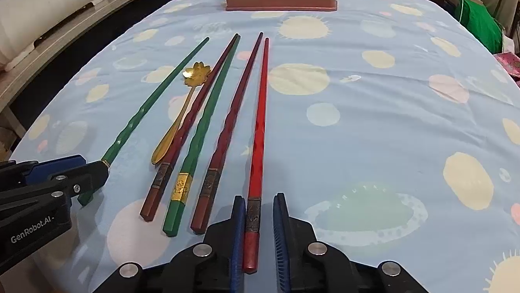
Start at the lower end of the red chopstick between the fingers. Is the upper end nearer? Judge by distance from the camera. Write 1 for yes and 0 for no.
0
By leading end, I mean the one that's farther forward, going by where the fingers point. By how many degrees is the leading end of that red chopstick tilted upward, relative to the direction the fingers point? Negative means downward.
34
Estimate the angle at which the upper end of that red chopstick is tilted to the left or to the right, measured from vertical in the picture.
right by 4°
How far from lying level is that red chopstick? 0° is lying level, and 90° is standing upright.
1°
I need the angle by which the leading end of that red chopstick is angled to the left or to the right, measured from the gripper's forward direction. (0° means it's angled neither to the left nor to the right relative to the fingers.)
right by 4°
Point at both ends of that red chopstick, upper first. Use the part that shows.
(266, 38) and (249, 273)
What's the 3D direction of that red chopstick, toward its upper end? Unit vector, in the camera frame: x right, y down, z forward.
(0.05, -0.76, 0.65)
